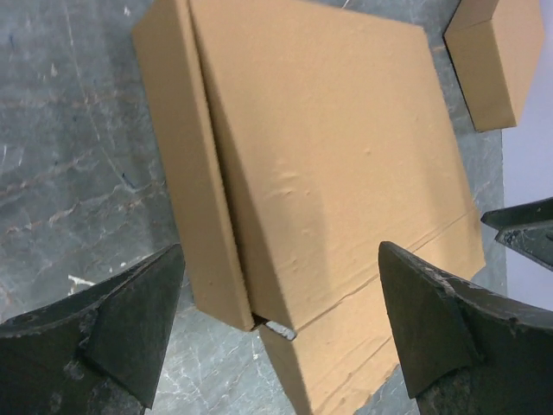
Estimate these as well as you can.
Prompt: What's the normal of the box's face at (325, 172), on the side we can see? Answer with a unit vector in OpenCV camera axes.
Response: (0.61, -0.17, -0.77)

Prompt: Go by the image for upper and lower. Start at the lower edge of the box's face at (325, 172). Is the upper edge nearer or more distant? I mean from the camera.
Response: More distant.

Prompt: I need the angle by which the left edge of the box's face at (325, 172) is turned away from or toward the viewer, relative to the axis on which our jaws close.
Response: 38° toward the viewer.

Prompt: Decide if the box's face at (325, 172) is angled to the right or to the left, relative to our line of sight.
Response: To the right.

